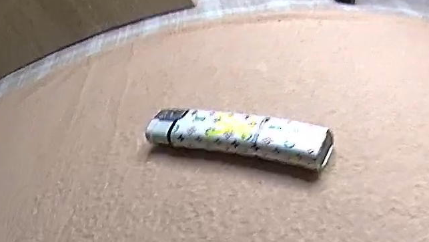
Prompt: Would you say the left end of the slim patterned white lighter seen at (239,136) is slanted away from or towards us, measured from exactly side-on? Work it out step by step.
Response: Ends: left (145,125); right (332,157)
Axis, right to left (right, down, forward): (-0.85, -0.06, 0.52)
Result: away from us

